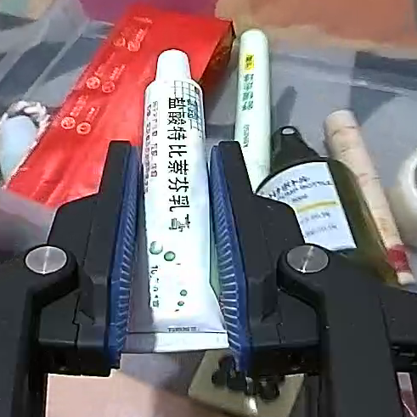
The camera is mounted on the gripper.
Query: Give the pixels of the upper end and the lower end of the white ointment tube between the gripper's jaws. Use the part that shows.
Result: (170,49) and (184,350)
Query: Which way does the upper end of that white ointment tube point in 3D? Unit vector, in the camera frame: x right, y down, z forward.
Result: [-0.08, -0.81, 0.58]
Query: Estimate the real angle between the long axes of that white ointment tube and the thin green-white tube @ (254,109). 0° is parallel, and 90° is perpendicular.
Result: 9 degrees.
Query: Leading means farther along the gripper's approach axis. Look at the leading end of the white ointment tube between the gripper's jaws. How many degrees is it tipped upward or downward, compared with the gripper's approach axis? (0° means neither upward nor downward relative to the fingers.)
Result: Up by 20 degrees.
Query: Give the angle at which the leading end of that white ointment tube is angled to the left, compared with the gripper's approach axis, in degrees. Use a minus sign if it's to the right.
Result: 1
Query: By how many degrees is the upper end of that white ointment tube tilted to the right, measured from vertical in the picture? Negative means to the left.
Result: -3
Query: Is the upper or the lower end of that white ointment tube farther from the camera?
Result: Upper.
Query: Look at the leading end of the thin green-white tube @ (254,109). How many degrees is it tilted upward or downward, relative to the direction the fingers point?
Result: Up by 25 degrees.
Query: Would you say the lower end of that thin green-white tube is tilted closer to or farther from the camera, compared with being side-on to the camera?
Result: Closer.
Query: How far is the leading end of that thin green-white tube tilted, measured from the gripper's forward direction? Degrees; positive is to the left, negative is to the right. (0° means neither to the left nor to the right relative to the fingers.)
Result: -7
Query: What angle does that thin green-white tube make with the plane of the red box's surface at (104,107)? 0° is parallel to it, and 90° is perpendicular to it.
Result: 5 degrees.
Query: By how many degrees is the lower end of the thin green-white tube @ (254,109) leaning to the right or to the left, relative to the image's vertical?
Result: Right by 1 degree.
